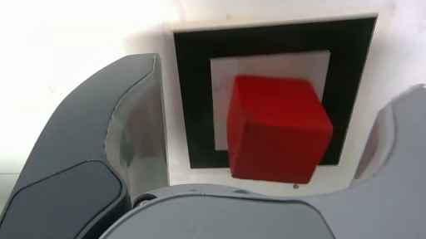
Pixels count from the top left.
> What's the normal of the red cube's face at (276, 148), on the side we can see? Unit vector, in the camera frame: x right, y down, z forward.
x=-0.02, y=0.64, z=-0.77
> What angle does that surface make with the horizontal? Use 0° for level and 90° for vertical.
3 degrees
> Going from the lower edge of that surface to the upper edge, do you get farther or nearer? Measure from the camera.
Nearer
